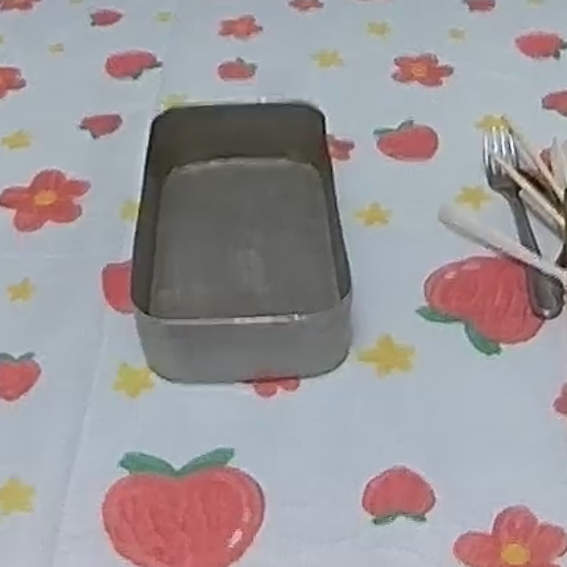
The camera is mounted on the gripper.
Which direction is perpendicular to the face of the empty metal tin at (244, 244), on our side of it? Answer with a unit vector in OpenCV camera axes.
[-0.02, -0.68, -0.74]
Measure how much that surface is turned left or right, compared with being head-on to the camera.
left by 4 degrees
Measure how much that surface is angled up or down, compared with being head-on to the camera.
up by 45 degrees
